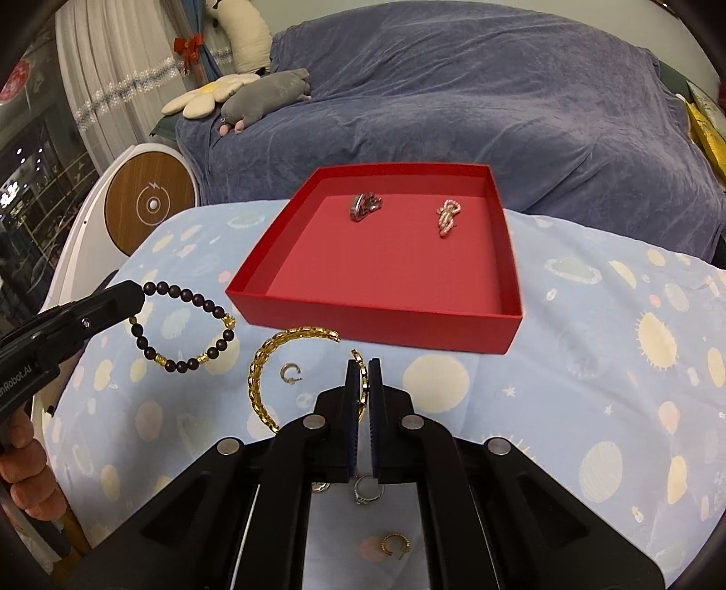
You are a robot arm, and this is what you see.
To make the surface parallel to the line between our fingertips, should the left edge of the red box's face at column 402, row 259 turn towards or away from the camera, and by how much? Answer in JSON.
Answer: {"turn": "towards", "degrees": 10}
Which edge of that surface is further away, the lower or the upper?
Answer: the upper edge
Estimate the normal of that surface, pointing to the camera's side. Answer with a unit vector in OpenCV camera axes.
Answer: x=-0.18, y=-0.63, z=-0.75
